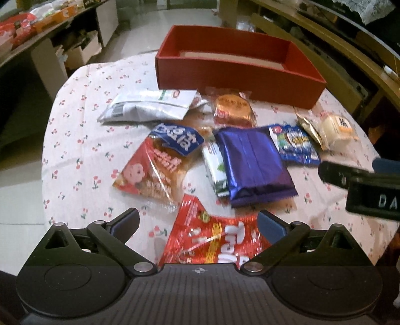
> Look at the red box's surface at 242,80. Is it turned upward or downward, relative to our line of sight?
Downward.
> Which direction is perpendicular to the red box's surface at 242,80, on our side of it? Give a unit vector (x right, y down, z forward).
x=-0.03, y=0.85, z=-0.53
